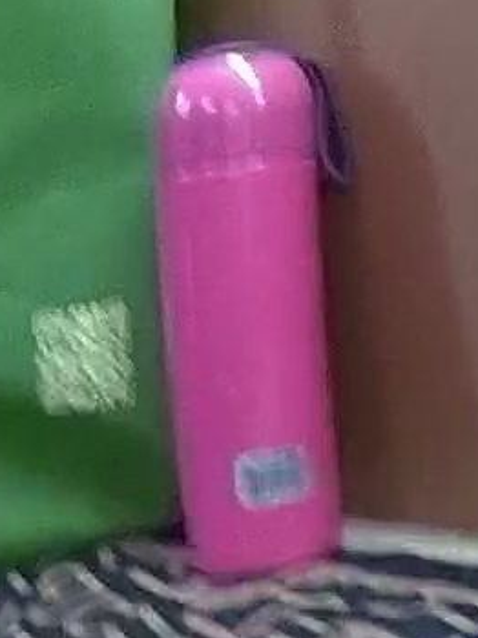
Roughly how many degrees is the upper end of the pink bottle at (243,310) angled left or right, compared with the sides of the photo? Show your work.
Ends: upper (234,47); lower (271,574)
Result: left by 4 degrees

